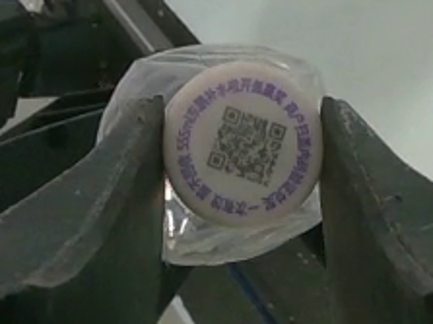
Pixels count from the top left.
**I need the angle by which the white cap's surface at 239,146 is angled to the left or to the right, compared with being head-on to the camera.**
2° right.

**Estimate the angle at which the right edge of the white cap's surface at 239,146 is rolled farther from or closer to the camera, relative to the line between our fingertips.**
4° farther.

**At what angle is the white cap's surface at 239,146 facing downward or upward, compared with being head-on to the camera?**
4° up.

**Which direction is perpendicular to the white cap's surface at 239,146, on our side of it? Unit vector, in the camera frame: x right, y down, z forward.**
x=0.01, y=-0.06, z=-1.00

